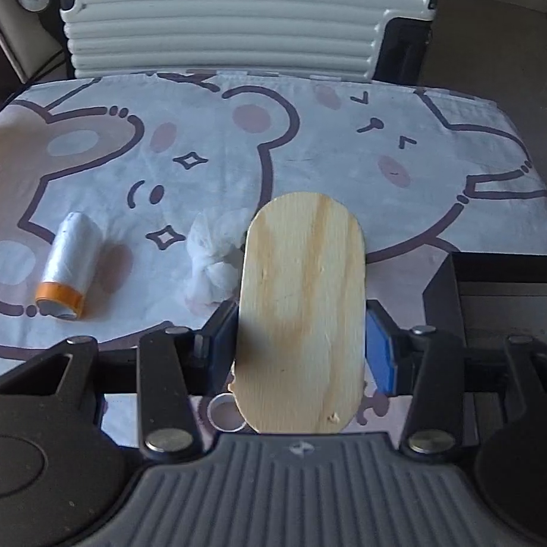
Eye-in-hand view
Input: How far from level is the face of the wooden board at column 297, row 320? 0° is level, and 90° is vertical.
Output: 11 degrees
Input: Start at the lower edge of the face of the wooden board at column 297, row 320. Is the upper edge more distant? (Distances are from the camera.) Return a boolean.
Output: true
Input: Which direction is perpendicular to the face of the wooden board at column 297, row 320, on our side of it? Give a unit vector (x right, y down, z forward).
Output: x=-0.01, y=-0.31, z=-0.95
